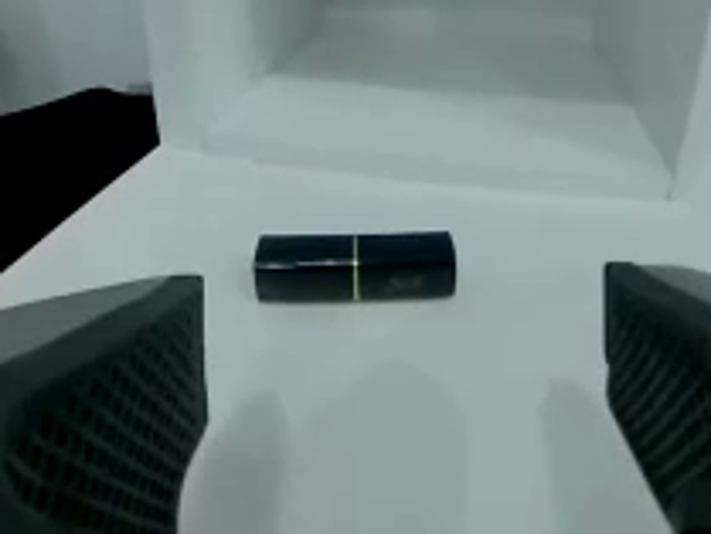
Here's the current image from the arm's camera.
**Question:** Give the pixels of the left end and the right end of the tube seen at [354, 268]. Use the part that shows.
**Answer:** [253, 269] and [455, 263]

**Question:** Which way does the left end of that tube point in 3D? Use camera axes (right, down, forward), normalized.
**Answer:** x=-1.00, y=0.03, z=0.00

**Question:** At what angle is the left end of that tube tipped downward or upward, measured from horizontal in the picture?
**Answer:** downward by 2 deg

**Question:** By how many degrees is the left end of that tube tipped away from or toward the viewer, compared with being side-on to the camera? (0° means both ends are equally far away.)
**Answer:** 0 deg

